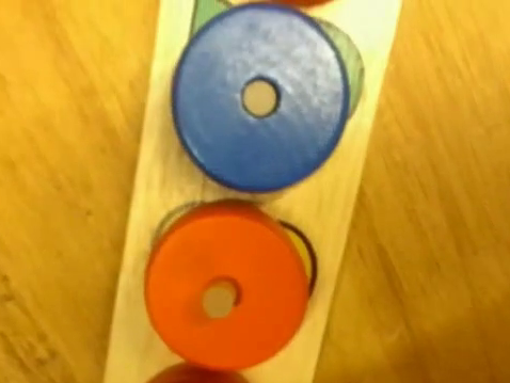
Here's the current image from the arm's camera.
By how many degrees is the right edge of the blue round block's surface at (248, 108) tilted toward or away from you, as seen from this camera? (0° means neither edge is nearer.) Toward me by 1°
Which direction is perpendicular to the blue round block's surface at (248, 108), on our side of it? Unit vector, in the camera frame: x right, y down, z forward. x=-0.01, y=0.08, z=-1.00
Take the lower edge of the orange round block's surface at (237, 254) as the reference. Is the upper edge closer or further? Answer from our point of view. Closer
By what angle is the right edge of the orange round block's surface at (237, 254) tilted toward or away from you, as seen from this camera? Toward me by 2°
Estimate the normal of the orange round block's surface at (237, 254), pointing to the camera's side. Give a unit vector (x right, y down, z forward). x=-0.01, y=0.07, z=-1.00
